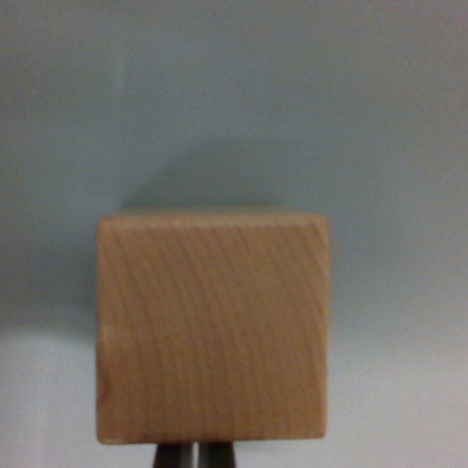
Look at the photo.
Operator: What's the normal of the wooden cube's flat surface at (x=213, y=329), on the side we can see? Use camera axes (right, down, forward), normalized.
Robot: (0.07, 0.06, -1.00)
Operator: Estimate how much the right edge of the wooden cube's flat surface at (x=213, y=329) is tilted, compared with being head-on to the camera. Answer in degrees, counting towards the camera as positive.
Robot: -2
